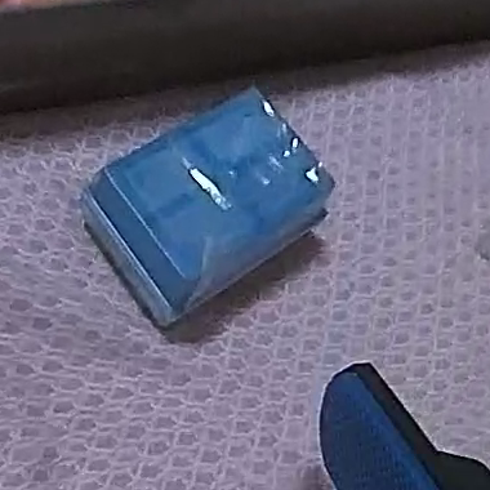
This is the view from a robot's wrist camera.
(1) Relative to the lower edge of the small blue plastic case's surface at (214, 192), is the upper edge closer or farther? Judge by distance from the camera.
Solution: farther
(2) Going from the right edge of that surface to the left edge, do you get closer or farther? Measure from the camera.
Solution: closer
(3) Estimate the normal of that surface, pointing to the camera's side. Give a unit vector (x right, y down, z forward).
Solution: (0.30, -0.37, -0.88)
